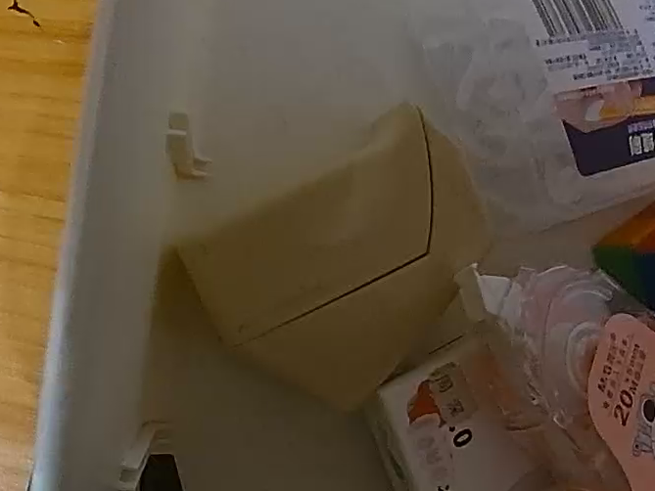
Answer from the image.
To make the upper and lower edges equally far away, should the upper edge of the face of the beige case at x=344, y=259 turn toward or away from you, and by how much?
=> turn it 1° away from me
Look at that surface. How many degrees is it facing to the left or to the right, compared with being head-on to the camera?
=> 17° to the right
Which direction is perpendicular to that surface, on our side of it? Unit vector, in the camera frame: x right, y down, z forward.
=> x=0.26, y=0.00, z=-0.97
